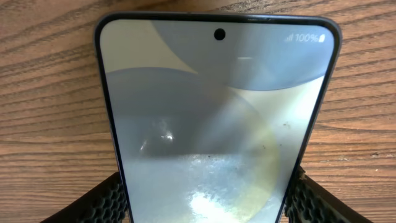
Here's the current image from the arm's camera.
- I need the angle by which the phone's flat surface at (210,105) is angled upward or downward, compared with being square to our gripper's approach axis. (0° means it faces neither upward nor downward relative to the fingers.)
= 0°
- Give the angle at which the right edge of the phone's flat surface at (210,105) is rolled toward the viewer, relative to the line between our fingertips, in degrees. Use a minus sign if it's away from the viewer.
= -1
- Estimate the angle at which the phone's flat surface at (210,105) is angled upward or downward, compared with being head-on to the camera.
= Down by 25°
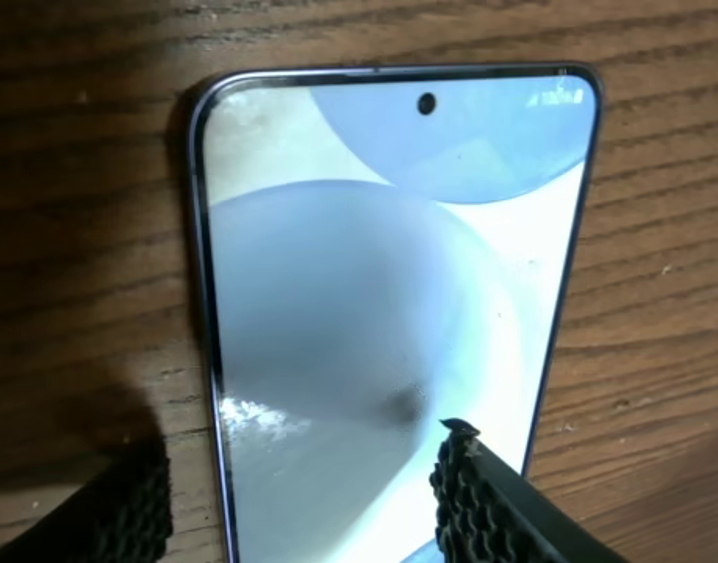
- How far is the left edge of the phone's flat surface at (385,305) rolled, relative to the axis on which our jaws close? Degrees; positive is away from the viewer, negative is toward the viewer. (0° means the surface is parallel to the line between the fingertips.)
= -18
